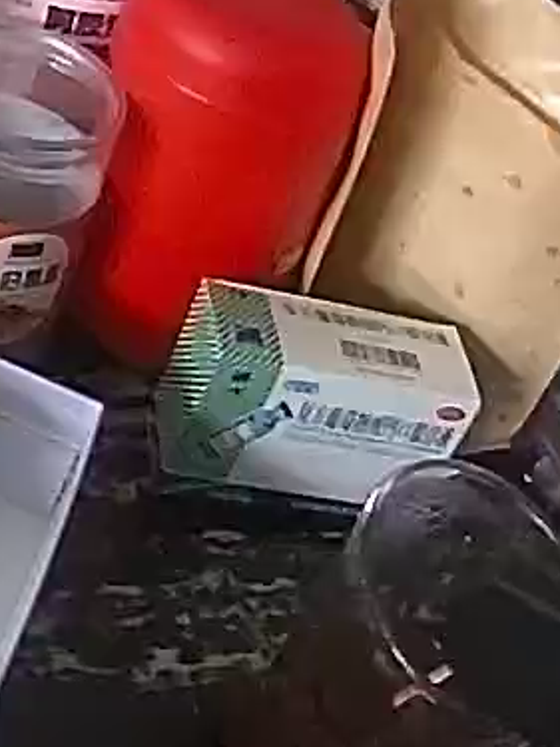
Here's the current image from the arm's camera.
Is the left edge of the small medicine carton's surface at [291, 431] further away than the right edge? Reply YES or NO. NO
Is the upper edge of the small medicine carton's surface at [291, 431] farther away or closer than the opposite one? closer
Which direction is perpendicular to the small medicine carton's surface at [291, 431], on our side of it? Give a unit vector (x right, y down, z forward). x=0.14, y=0.69, z=-0.71
